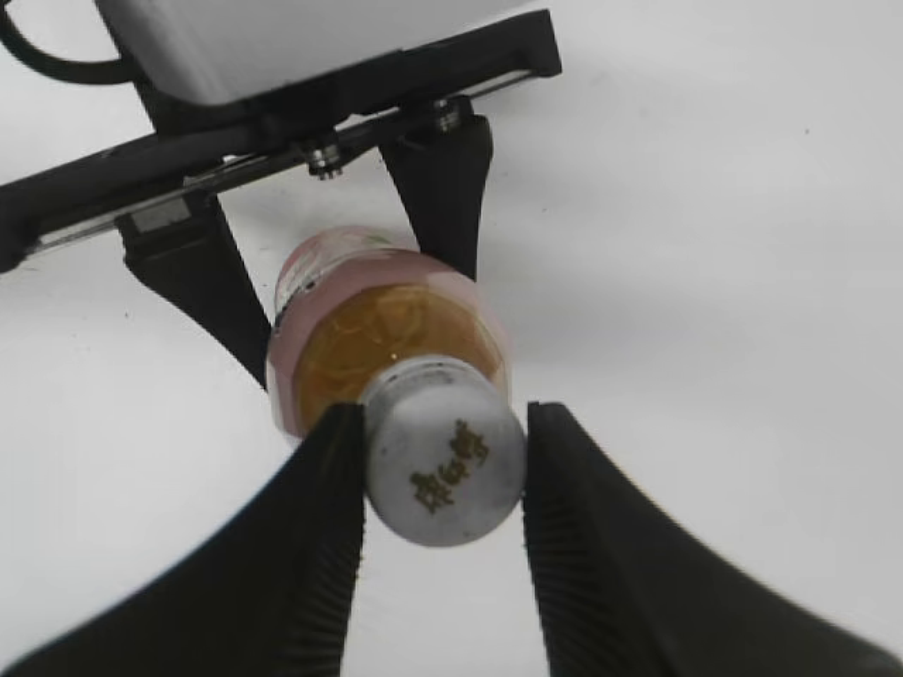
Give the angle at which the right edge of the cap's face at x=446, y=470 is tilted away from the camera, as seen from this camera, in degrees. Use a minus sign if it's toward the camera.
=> 4
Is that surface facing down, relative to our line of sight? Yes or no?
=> yes
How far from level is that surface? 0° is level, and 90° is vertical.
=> 10 deg
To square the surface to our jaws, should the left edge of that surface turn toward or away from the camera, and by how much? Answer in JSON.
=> {"turn": "away", "degrees": 3}
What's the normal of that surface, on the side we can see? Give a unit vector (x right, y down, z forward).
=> (0.08, 0.11, -0.99)
